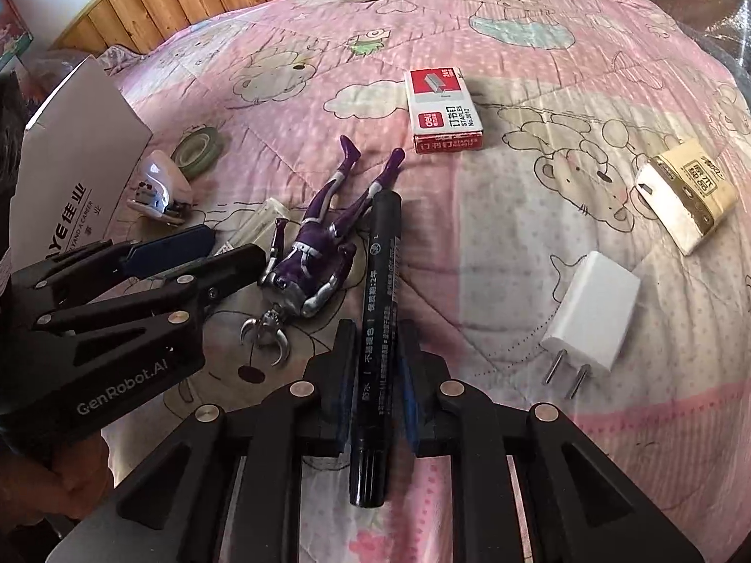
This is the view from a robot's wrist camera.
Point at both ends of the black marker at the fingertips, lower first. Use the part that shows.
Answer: column 366, row 507 and column 387, row 190
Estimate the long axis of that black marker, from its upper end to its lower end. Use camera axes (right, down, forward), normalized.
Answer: x=-0.07, y=0.94, z=-0.32
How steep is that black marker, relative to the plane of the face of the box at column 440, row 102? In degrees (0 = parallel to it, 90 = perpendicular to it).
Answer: 1 degree.
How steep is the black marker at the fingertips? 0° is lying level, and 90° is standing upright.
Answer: 1 degree.
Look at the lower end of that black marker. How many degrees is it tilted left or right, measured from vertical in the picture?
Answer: 4 degrees left.
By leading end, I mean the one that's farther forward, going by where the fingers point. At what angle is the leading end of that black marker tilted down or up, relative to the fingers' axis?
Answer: 50 degrees up.
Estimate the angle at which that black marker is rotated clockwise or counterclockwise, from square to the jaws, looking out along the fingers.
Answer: 5 degrees clockwise.
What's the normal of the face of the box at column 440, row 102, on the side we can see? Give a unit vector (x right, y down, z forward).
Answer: x=-0.17, y=-0.34, z=-0.92
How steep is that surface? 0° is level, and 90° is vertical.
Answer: 0 degrees.
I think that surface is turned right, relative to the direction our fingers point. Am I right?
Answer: No.
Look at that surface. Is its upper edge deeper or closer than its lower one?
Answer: Deeper.
